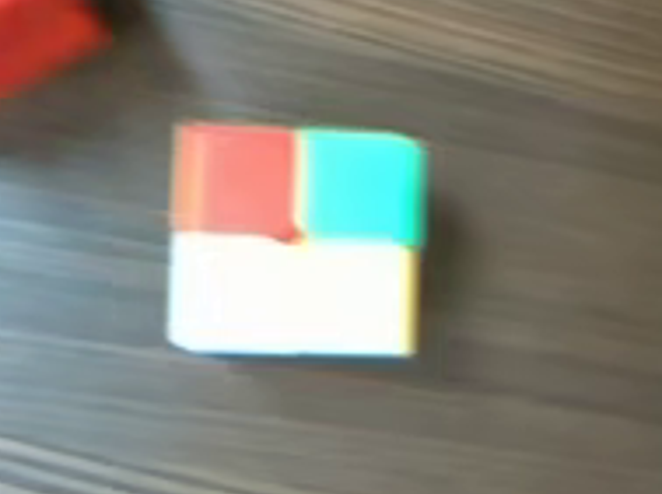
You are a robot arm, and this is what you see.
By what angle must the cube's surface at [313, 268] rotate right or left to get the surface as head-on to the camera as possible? turn it right by 2 deg
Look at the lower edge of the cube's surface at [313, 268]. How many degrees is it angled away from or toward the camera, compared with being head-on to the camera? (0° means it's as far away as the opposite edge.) toward the camera by 3 deg
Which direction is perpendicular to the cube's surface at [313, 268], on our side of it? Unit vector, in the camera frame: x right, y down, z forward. x=-0.02, y=-0.07, z=-1.00
